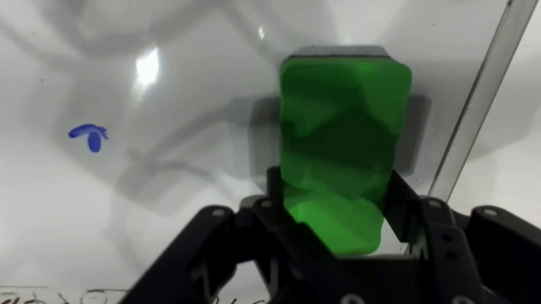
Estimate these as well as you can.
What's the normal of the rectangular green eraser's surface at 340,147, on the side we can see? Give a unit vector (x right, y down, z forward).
x=-0.01, y=0.38, z=-0.92
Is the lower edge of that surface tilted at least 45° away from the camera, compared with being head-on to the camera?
no
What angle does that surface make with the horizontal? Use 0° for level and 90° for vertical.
3°
